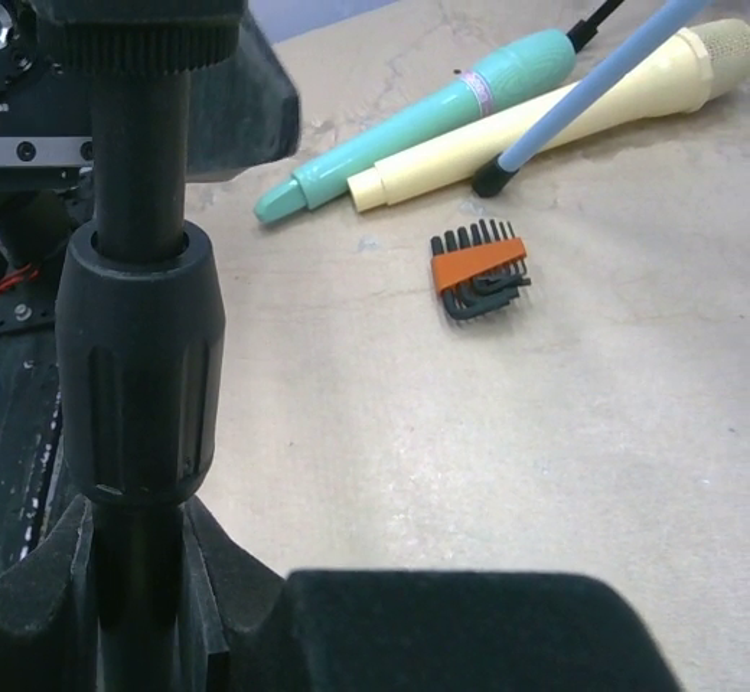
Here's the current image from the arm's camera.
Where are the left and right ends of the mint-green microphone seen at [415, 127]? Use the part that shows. [255, 215] and [625, 11]
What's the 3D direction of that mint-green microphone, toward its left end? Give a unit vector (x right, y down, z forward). (-0.88, 0.46, -0.13)
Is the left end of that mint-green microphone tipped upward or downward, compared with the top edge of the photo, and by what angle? 29° down
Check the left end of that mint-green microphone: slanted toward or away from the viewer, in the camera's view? Toward
